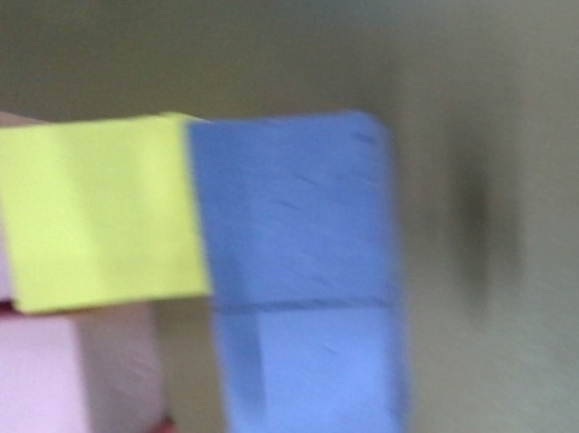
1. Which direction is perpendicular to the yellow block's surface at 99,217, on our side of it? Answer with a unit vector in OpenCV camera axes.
[-0.20, 0.04, -0.98]
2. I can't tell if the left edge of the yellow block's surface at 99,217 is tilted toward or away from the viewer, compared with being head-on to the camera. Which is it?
away
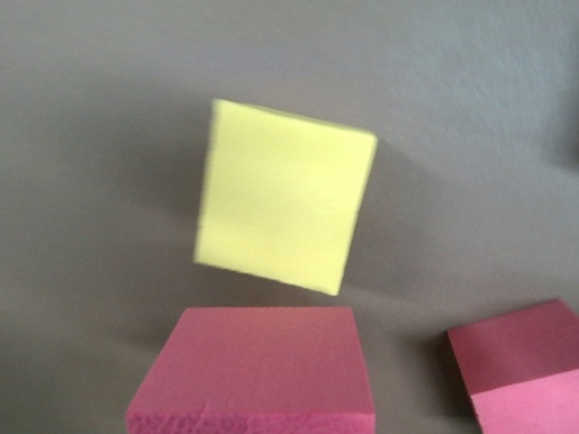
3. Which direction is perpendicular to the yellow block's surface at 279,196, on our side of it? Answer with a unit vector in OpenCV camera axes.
[-0.16, 0.19, -0.97]
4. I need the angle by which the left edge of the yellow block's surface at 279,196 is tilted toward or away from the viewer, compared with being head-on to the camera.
away by 11 degrees
